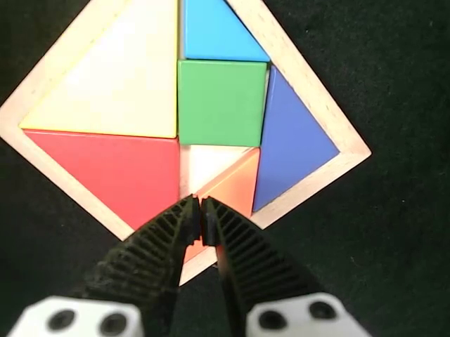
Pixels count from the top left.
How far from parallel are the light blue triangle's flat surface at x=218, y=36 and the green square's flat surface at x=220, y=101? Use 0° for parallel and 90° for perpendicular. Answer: 1 degree
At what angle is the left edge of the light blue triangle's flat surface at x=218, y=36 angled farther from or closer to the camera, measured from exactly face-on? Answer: Farther from the camera by 4 degrees
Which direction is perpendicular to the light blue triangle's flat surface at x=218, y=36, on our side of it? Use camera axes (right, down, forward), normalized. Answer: [-0.05, 0.37, -0.93]
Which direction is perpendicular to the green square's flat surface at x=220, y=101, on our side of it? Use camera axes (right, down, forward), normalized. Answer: [-0.06, 0.37, -0.93]
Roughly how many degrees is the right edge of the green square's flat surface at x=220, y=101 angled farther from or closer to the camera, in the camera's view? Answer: Closer to the camera by 4 degrees
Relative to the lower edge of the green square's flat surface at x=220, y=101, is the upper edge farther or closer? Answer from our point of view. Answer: Closer
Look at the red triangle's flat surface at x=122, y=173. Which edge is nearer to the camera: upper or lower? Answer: The upper edge
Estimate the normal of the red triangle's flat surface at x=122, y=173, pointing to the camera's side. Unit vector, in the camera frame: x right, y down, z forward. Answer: [0.01, 0.40, -0.92]
